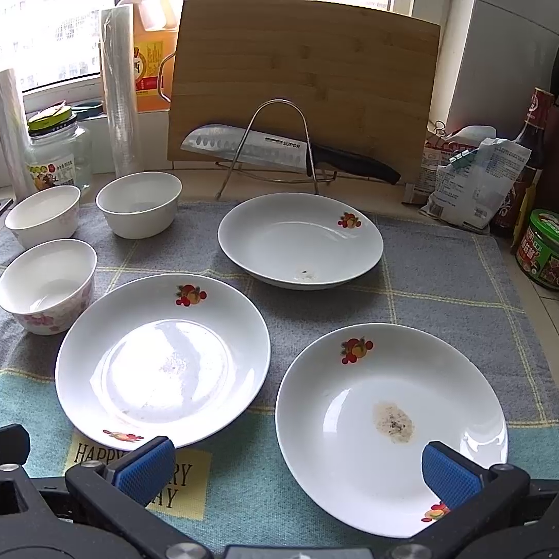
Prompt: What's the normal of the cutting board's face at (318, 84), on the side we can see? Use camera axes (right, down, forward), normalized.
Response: [-0.05, 0.36, -0.93]

